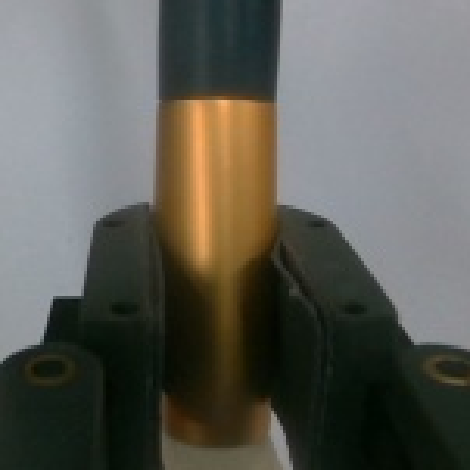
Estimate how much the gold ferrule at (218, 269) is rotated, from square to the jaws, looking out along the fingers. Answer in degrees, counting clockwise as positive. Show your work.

Ends: lower (222, 444); upper (213, 99)
Axis, upper to lower (right, down, forward): x=0.01, y=0.92, z=0.40
Fingers: x=-0.13, y=-0.32, z=0.94
Result: -4

